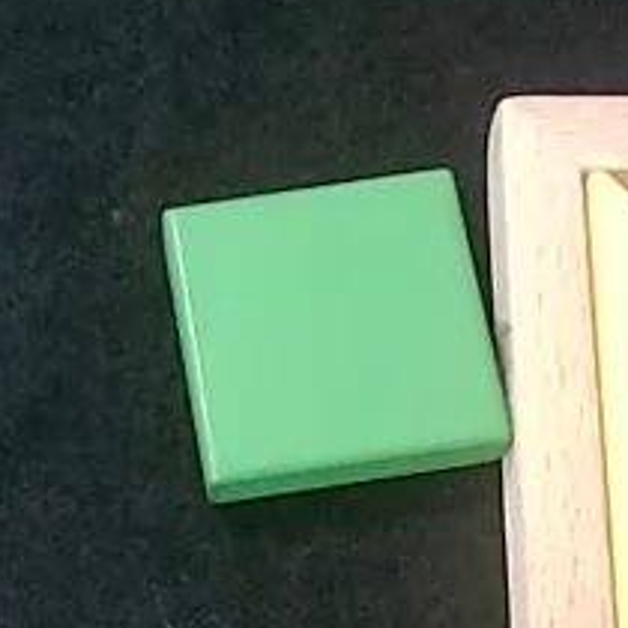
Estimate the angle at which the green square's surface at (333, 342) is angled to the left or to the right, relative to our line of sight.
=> To the right by 7°
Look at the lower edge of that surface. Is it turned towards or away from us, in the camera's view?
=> Towards us
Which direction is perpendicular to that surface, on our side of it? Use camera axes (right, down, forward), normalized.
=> [0.10, -0.40, -0.91]
